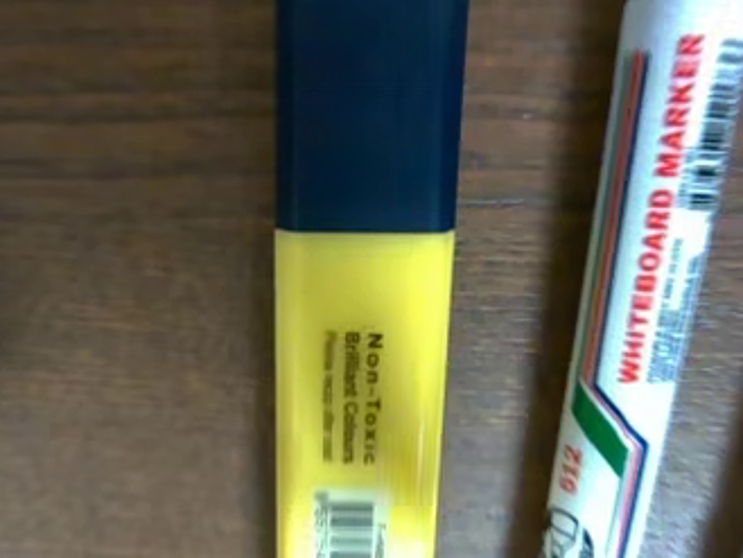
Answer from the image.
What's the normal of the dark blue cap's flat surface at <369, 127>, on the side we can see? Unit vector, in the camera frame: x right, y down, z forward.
[0.02, 0.13, -0.99]
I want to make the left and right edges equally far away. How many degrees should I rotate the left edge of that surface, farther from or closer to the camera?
Turn it farther from the camera by 1 deg
